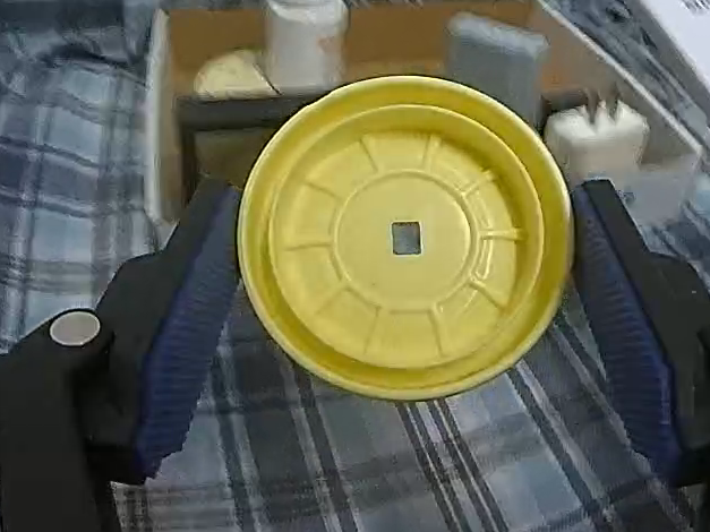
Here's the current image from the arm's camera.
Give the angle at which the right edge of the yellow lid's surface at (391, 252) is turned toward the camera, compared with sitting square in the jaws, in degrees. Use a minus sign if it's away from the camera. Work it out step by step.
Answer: Normal (right, down, forward): x=-0.01, y=-0.25, z=-0.97
Line between the fingertips: x=1.00, y=0.01, z=-0.06
Result: -3
